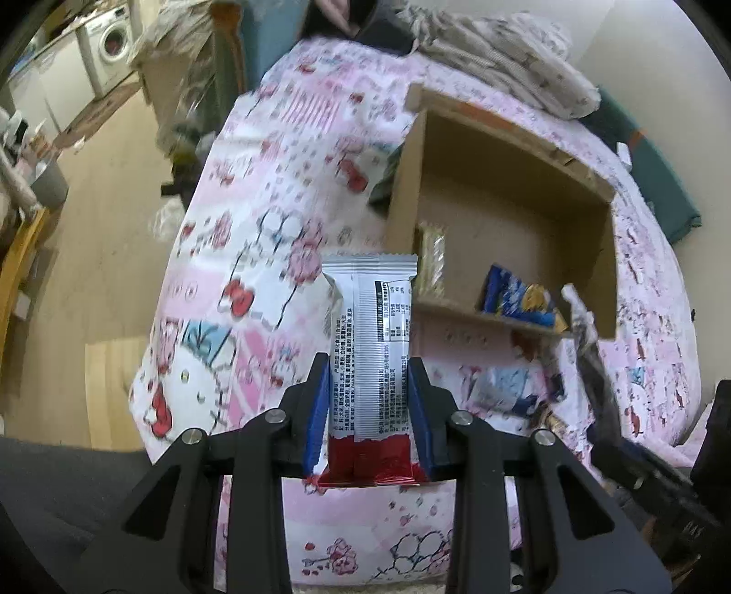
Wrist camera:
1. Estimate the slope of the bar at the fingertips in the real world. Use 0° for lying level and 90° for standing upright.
11 deg
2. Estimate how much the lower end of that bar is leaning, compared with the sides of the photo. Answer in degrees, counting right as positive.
-2
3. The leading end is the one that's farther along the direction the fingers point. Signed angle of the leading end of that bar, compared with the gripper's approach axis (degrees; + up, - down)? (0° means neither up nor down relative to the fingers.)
61
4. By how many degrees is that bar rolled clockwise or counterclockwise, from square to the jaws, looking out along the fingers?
2 deg clockwise
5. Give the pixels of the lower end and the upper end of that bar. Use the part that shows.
(367,490) and (374,253)
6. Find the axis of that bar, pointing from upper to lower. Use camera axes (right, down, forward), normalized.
[-0.03, 0.98, -0.22]
